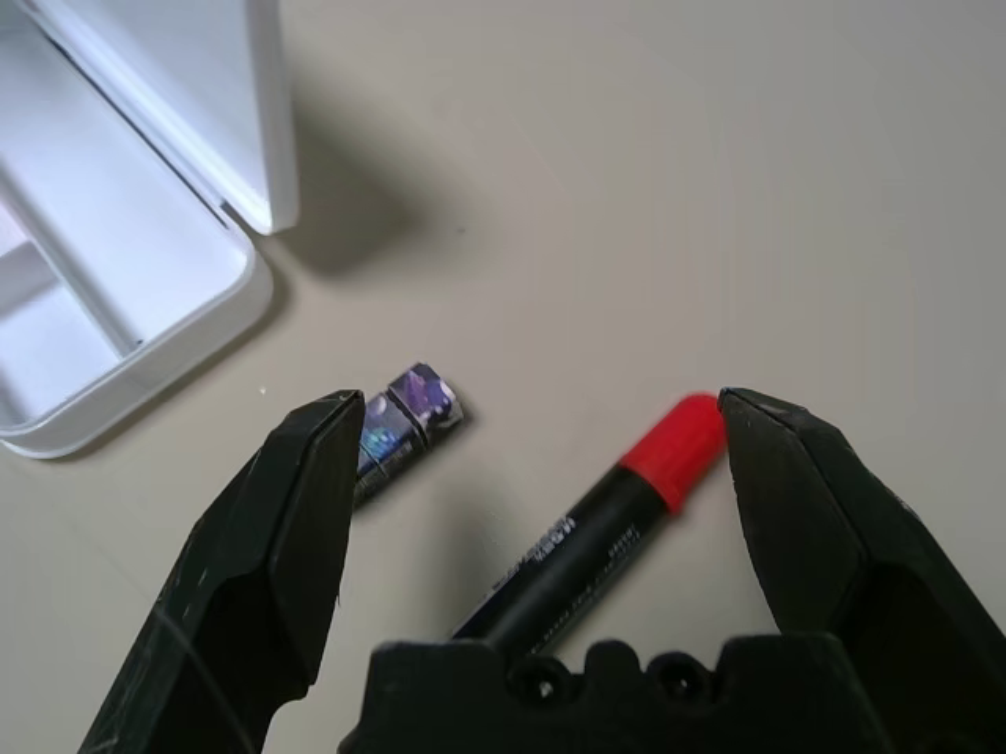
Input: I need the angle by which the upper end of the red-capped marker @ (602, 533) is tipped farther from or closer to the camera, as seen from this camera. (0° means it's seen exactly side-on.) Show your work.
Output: Ends: upper (723, 405); lower (477, 664)
Axis, lower to upper (right, down, forward): [0.71, -0.62, 0.34]
Result: Farther from the camera by 18 deg.
